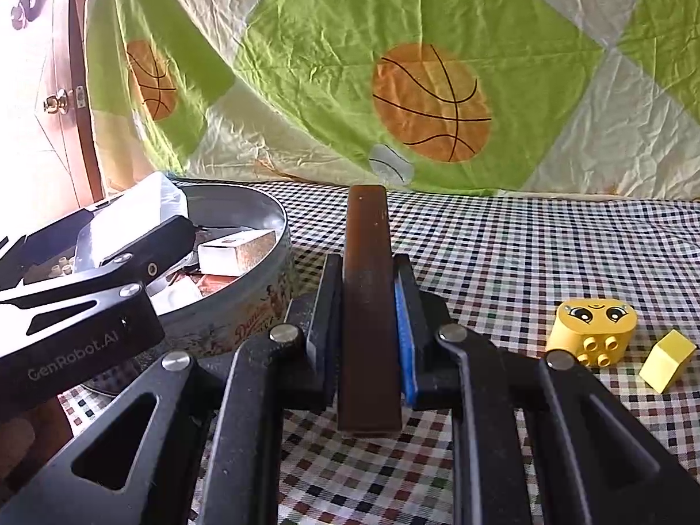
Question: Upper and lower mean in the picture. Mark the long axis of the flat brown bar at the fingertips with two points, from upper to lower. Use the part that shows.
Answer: [368, 185] and [370, 437]

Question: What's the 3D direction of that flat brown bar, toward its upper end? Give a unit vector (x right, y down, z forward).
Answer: (0.03, -0.82, 0.57)

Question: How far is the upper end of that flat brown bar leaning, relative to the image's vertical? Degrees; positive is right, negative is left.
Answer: -1

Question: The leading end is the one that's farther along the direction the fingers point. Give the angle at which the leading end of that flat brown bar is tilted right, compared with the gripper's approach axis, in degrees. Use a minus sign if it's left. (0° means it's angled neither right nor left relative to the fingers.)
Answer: 0

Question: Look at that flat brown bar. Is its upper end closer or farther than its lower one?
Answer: Farther.

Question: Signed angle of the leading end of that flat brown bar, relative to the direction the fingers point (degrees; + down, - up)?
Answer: -26

